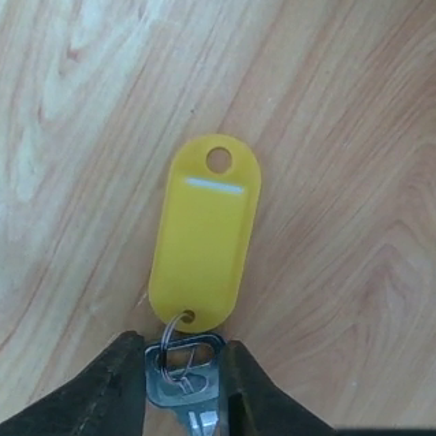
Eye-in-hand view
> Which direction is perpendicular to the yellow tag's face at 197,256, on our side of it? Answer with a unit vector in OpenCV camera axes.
(-0.02, 0.20, -0.98)
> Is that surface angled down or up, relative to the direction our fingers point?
up
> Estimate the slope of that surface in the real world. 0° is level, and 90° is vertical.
8 degrees
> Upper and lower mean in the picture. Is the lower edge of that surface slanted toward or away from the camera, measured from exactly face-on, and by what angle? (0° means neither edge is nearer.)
away from the camera by 15 degrees
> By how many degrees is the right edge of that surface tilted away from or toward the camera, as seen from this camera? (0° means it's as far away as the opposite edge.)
toward the camera by 3 degrees
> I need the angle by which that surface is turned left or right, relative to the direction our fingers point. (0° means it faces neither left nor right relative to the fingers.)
left by 2 degrees
